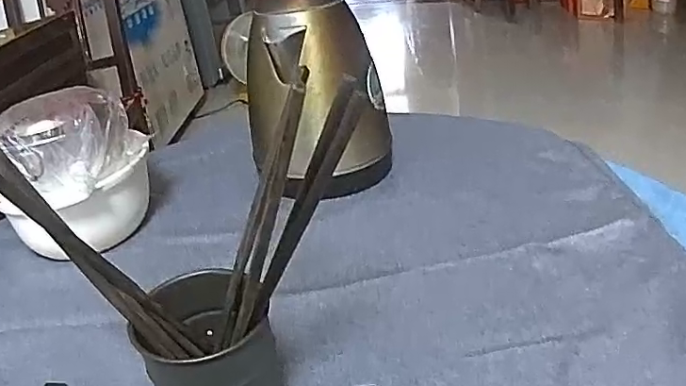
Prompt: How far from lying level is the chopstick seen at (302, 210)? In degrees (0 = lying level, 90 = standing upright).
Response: 60 deg

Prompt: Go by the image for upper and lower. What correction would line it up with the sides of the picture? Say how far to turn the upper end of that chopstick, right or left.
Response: turn it left by 24 deg

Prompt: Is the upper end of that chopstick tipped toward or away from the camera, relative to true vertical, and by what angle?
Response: toward by 1 deg

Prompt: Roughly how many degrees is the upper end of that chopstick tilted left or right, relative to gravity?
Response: right by 30 deg

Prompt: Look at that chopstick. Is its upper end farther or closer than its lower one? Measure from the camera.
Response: closer

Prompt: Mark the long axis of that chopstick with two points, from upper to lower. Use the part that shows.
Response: (359, 80) and (242, 340)

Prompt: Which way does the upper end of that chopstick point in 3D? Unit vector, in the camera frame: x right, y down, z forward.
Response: (0.40, -0.83, -0.40)

